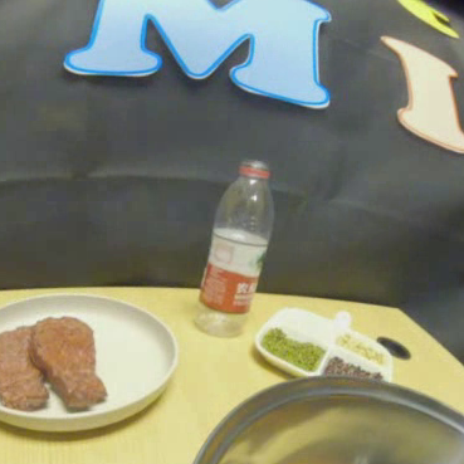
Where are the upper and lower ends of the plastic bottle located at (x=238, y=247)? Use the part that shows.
(x=255, y=160) and (x=217, y=335)
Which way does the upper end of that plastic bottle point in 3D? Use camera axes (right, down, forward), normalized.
(0.19, -0.98, -0.08)
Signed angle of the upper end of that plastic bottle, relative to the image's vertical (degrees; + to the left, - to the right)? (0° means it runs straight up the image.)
-12
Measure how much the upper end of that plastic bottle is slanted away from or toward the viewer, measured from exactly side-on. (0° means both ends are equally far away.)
toward the viewer by 8 degrees
